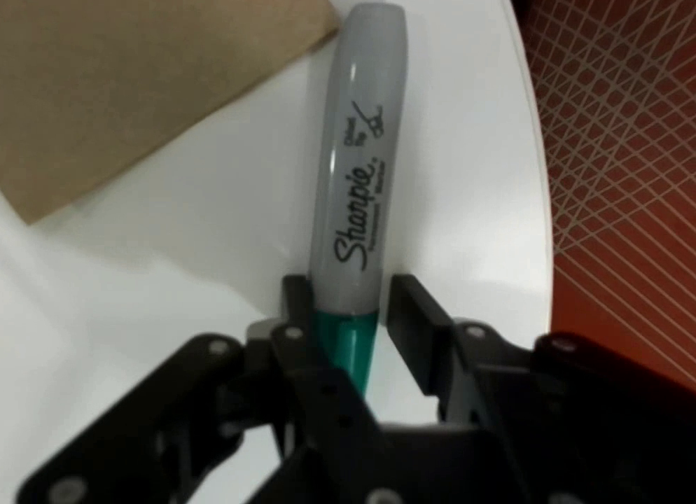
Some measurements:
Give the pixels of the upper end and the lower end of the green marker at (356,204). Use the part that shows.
(375,3) and (338,389)
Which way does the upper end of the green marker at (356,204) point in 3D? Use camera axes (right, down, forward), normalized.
(0.09, -0.96, -0.28)
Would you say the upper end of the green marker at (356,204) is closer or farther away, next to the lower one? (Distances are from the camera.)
Closer
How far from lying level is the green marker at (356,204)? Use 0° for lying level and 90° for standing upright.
5 deg
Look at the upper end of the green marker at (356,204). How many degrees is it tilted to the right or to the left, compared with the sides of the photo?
To the right by 5 deg
